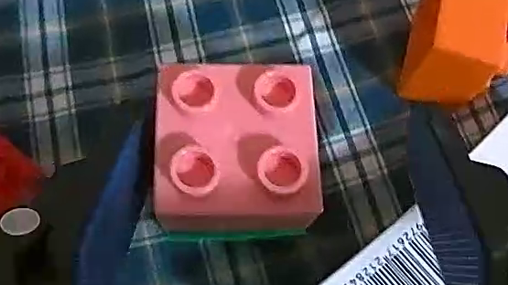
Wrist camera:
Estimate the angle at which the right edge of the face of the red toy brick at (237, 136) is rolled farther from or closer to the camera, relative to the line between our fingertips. Farther by 2°
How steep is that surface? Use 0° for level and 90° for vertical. 6°
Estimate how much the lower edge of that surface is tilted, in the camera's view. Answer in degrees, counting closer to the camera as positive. 13
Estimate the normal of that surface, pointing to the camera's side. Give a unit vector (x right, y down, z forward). (0.01, -0.21, -0.98)
